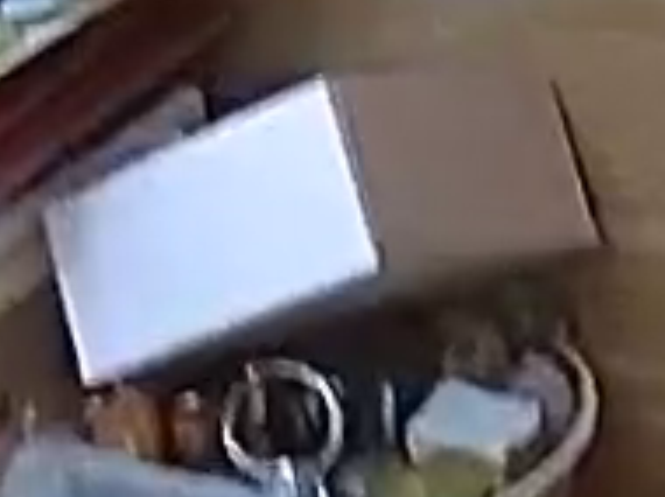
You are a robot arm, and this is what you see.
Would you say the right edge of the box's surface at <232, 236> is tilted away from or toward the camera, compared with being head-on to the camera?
toward
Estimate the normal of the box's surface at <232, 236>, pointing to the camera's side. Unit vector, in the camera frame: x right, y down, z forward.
(-0.60, 0.11, -0.79)
